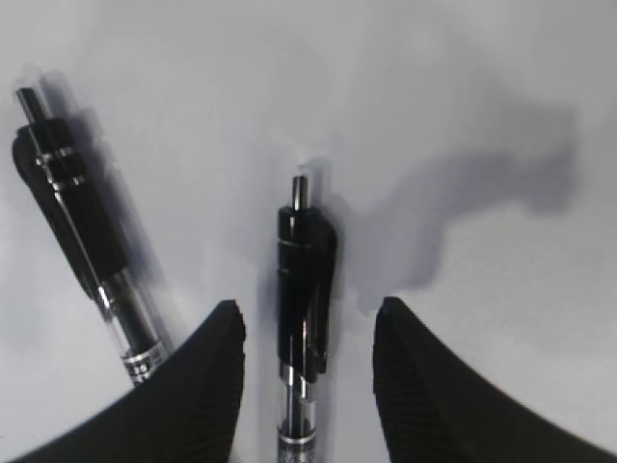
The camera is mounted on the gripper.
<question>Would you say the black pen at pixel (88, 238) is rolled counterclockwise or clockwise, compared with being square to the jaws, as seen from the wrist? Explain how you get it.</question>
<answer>Ends: upper (15, 90); lower (155, 374)
Axis, lower to upper (right, down, forward): [-0.33, -0.90, -0.27]
Fingers: [-0.02, -0.45, 0.89]
Result: Counterclockwise.</answer>
